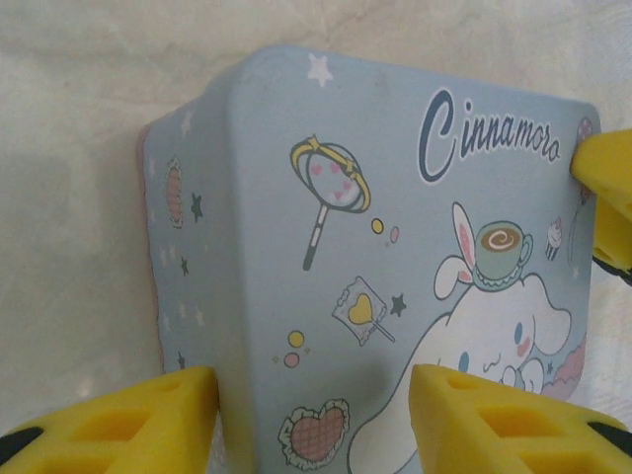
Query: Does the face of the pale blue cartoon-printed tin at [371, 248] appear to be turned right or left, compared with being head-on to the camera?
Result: Right.
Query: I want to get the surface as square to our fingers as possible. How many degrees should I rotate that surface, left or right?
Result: Turn it left by 38 degrees.
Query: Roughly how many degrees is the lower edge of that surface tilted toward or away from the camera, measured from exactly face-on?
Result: Away from the camera by 8 degrees.
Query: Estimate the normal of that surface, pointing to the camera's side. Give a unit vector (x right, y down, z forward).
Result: [0.60, 0.07, -0.80]
